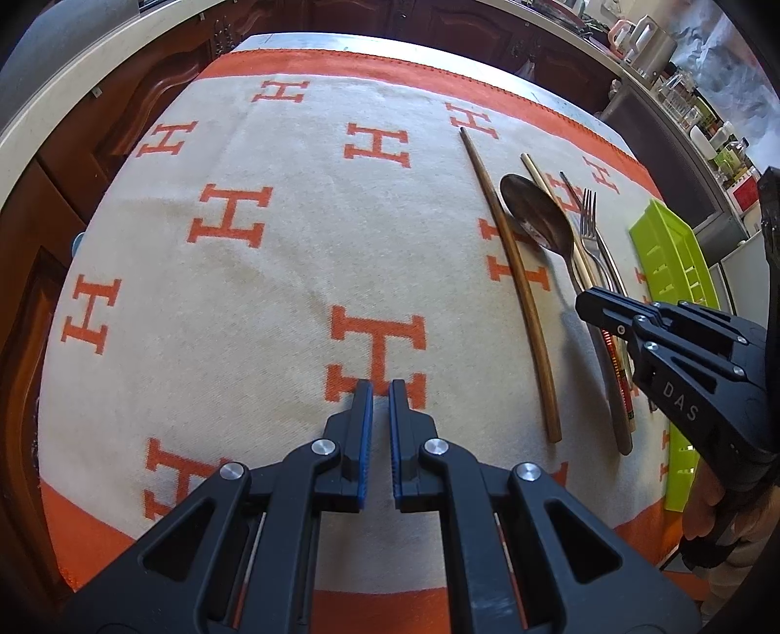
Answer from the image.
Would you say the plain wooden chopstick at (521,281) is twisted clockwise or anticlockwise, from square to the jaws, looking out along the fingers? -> Anticlockwise.
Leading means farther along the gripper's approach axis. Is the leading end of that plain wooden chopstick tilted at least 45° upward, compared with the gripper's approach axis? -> Yes.
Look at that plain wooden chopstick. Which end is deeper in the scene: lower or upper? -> The upper end.
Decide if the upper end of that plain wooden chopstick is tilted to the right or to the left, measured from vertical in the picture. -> To the left.
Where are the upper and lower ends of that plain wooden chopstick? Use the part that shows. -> (460,127) and (554,442)
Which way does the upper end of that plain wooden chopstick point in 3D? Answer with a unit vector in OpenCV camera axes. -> [-0.13, -0.94, 0.31]
